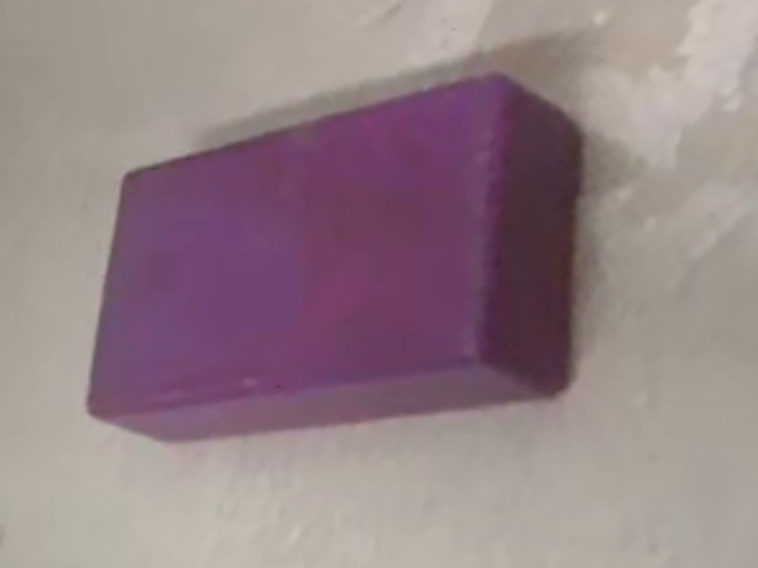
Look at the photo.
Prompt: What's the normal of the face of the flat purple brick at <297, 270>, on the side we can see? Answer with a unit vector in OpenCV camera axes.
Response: (-0.65, -0.29, -0.71)

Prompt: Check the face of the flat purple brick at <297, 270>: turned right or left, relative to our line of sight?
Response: Left

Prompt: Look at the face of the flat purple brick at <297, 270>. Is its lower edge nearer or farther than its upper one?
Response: Nearer

